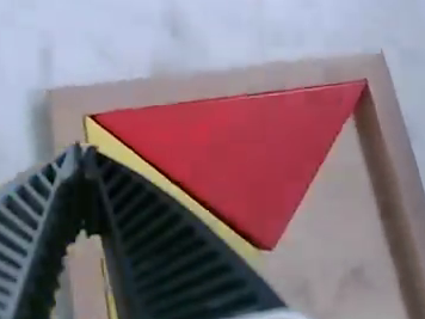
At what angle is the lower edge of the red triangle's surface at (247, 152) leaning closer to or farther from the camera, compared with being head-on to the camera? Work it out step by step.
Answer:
Normal (right, down, forward): x=0.33, y=-0.14, z=-0.93
Result: Closer by 10°
